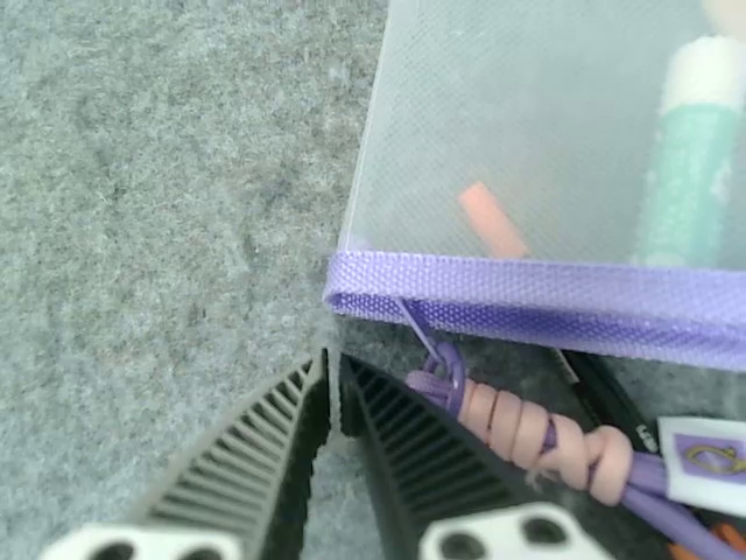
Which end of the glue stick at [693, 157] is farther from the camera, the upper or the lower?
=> the upper end
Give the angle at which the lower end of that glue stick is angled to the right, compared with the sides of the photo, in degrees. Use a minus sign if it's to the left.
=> -8
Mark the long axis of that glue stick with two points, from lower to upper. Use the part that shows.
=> [676, 267] and [708, 37]
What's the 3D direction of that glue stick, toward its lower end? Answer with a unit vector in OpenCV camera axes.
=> (-0.24, 0.95, -0.18)
